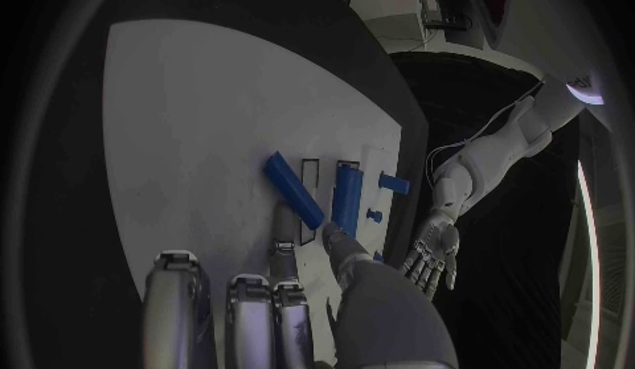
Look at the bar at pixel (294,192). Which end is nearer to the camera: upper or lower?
Upper.
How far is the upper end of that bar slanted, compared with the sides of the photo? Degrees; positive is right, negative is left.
-37
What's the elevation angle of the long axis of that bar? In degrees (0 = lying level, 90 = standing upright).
14 deg.
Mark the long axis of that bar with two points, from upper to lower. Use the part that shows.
(268,158) and (319,226)
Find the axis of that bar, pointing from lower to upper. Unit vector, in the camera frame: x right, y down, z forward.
(-0.57, -0.71, -0.42)
